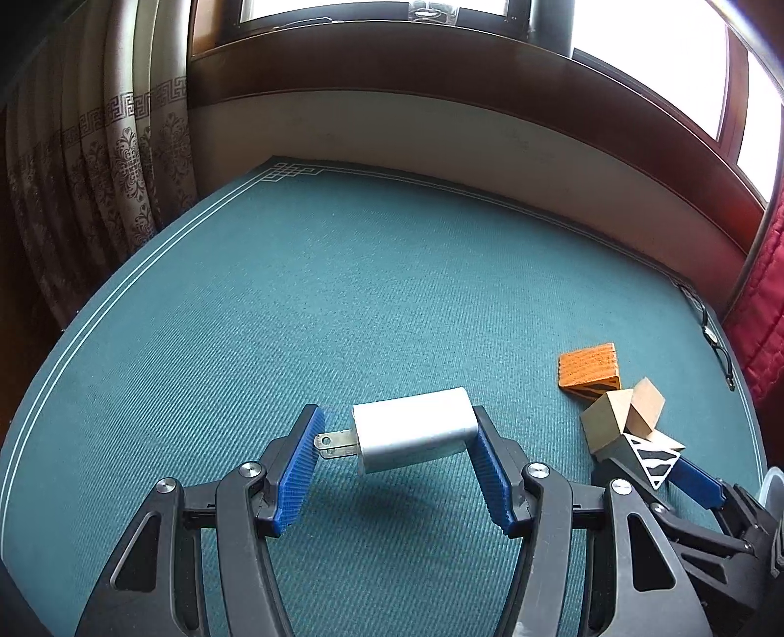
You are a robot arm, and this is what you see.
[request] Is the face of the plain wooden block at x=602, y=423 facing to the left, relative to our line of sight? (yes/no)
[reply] yes
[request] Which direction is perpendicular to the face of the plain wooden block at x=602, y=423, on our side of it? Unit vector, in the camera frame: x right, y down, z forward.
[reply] (-1.00, -0.04, -0.09)
